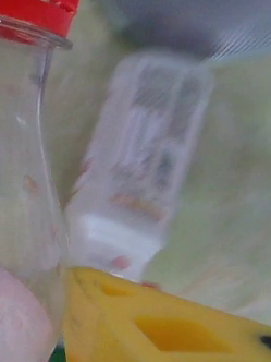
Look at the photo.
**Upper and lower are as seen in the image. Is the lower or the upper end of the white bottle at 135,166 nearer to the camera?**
lower

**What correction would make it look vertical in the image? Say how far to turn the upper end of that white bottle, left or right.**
turn it left by 17 deg

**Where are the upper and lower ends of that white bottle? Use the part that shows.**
169,53 and 101,276

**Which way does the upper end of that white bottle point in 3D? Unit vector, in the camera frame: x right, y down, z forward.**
(0.27, -0.92, 0.27)

